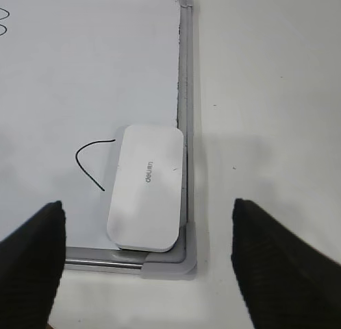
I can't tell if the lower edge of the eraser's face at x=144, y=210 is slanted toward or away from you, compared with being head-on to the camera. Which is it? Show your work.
Normal (right, down, forward): x=0.05, y=-0.45, z=-0.89
Result: toward me
